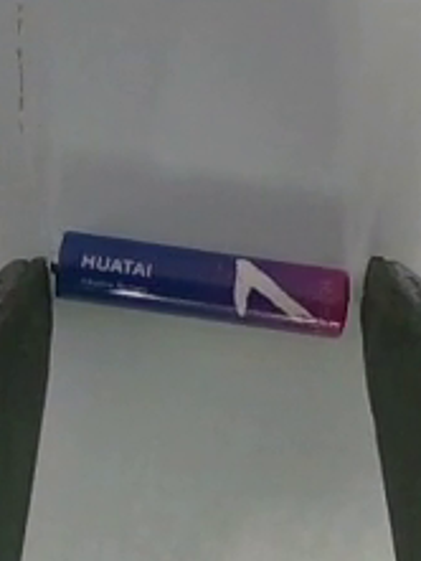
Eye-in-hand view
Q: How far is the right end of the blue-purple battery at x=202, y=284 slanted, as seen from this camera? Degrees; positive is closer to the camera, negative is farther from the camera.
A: 2
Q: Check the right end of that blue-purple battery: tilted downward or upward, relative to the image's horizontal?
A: down
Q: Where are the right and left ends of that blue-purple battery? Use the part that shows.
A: x=348, y=304 and x=56, y=263
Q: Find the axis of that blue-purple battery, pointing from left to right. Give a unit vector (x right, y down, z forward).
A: (0.99, 0.14, -0.02)
